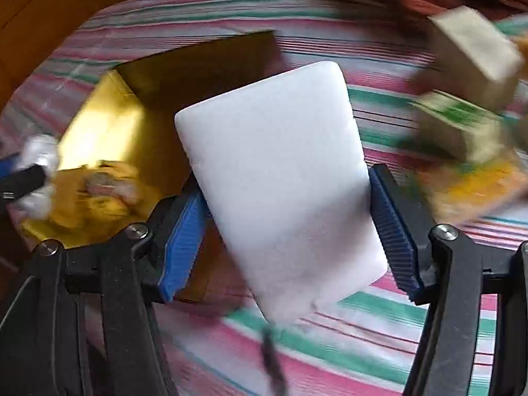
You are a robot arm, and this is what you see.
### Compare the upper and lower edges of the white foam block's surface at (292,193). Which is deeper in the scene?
the lower edge

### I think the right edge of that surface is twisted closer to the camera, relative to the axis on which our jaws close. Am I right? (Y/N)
N

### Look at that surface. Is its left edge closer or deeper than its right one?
closer

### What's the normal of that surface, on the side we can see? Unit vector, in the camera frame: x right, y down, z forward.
[0.16, 0.35, -0.93]

